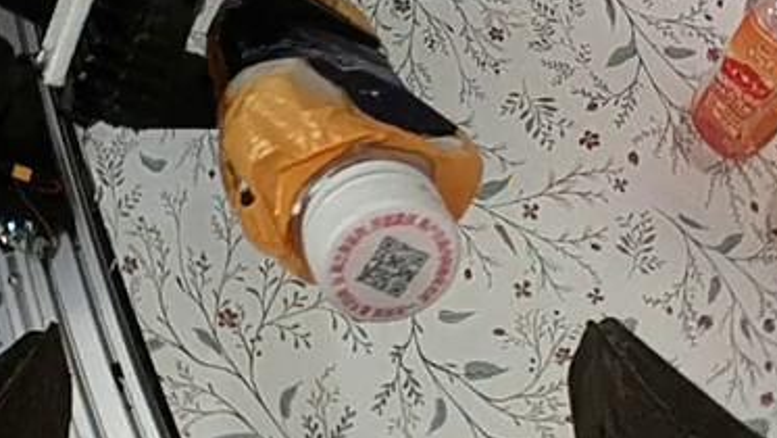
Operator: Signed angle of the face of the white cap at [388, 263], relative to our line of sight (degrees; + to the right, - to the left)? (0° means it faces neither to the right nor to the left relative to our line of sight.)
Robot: 15
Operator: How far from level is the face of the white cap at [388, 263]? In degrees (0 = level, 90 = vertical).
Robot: 51 degrees
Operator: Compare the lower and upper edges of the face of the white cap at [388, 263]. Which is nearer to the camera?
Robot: upper
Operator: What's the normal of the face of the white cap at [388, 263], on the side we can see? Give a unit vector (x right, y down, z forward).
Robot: (0.22, 0.44, -0.87)
